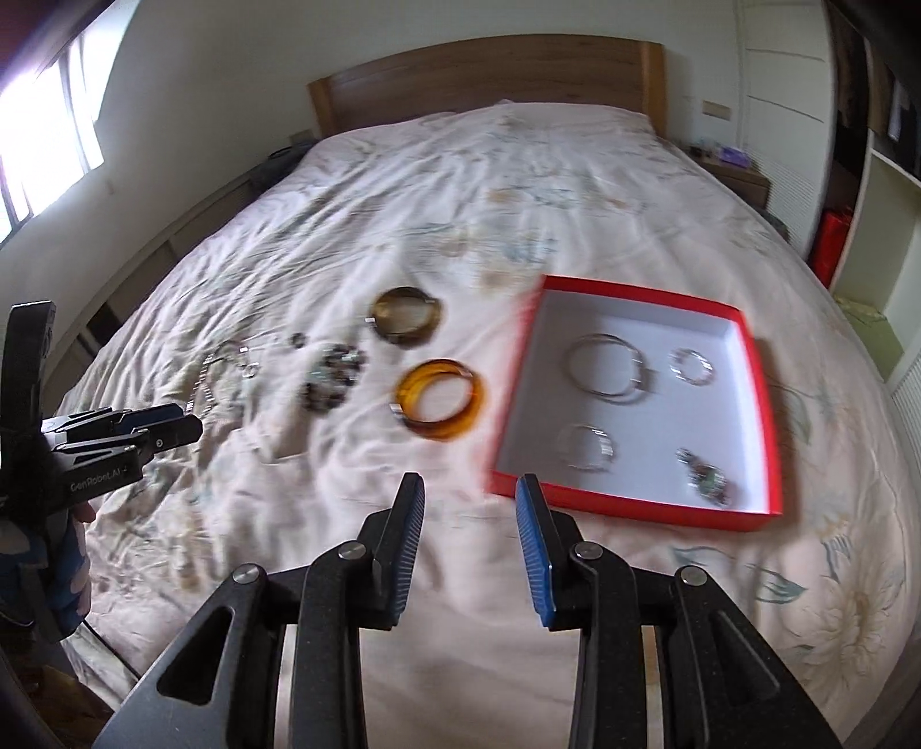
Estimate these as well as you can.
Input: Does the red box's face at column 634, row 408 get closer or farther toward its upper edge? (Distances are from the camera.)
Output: farther
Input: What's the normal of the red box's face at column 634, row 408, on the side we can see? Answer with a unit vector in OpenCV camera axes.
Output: x=-0.16, y=-0.64, z=-0.75
